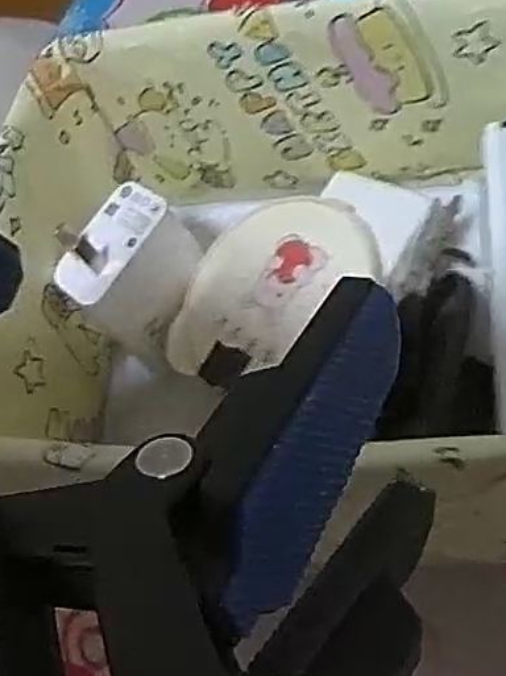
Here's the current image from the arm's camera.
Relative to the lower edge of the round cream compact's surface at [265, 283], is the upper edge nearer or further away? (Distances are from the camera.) Further away
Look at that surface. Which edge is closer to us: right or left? The right edge
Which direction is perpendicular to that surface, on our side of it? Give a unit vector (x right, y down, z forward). x=-0.50, y=-0.44, z=-0.75
